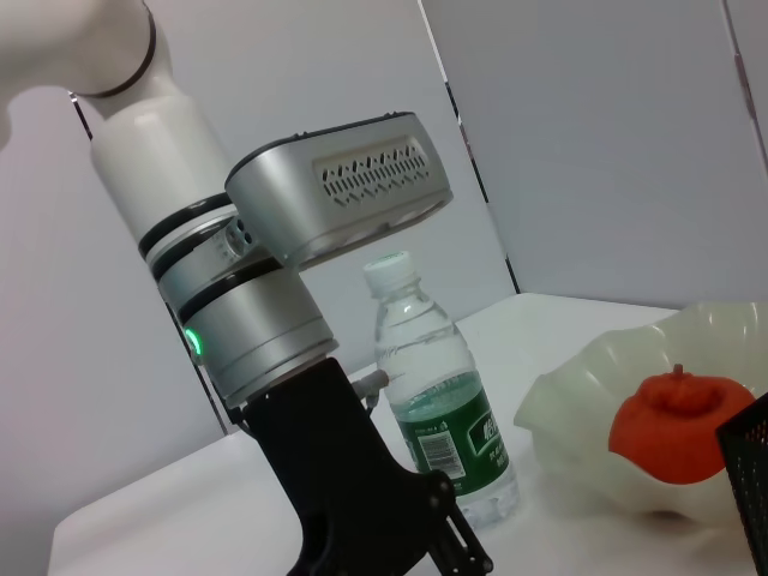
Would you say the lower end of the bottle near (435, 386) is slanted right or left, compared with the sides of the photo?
right
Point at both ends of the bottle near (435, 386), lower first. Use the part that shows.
(493, 523) and (382, 258)
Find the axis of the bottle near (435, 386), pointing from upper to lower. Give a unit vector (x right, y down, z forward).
x=0.38, y=0.92, z=0.02
